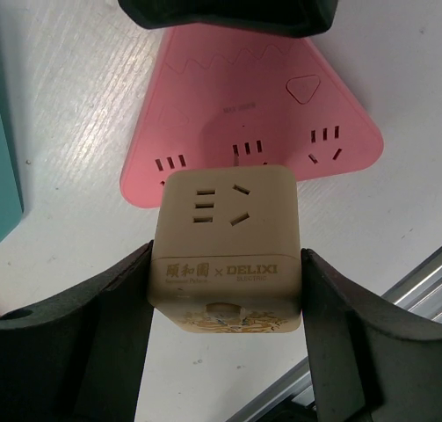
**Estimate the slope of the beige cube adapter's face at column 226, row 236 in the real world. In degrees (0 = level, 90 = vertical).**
64°

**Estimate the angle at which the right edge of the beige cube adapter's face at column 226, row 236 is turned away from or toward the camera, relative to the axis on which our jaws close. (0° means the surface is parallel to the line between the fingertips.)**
6° toward the camera

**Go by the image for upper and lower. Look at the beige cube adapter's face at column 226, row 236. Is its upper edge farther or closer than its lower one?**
farther

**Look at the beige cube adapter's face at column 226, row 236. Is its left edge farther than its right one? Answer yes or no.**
yes

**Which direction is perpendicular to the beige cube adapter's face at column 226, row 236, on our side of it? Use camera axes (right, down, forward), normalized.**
x=-0.17, y=-0.54, z=-0.83

